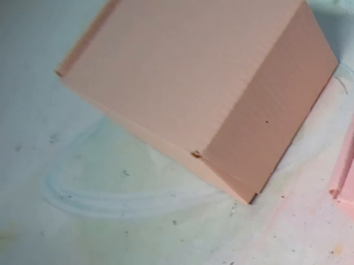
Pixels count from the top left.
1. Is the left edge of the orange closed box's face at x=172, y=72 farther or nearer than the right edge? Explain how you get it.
Normal (right, down, forward): (-0.72, -0.51, -0.48)
Result: farther
